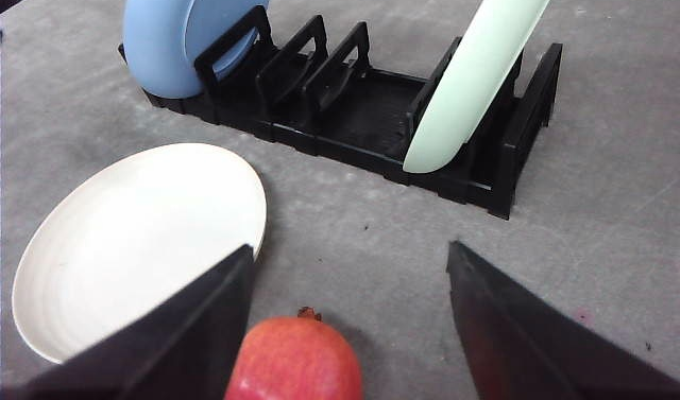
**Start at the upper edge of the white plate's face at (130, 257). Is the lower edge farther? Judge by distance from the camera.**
No

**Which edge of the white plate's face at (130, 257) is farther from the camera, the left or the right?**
The left edge

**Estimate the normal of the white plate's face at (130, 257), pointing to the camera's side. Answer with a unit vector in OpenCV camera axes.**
x=-0.19, y=-0.60, z=-0.78

